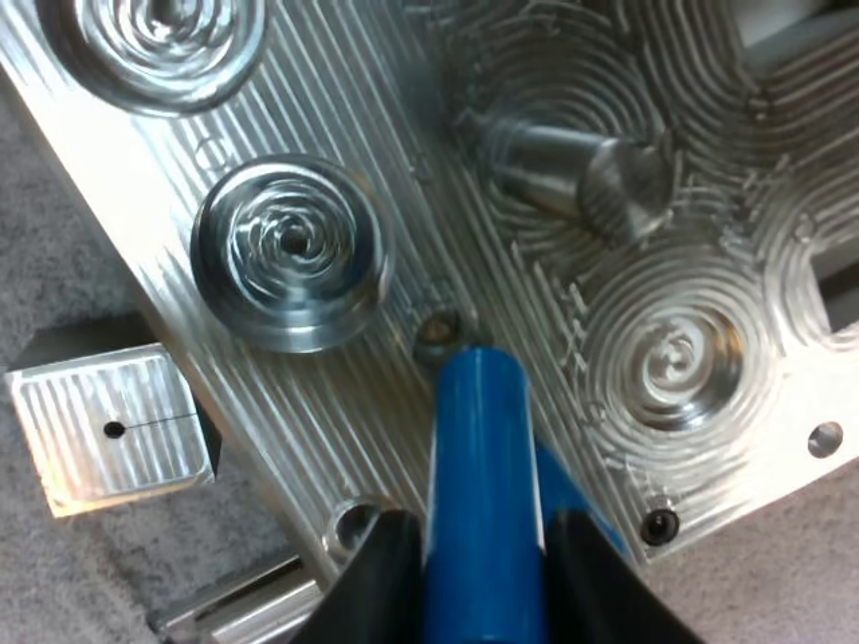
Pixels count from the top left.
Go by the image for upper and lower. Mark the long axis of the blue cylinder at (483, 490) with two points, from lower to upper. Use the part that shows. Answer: (491, 643) and (476, 348)
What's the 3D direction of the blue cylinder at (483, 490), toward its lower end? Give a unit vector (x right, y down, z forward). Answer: x=-0.02, y=0.52, z=-0.85
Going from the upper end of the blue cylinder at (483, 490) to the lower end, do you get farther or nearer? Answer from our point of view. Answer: Nearer.
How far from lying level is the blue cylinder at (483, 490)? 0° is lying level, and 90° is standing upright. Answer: 71 deg.
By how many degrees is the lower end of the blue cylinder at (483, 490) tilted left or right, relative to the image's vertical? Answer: 3 deg right.
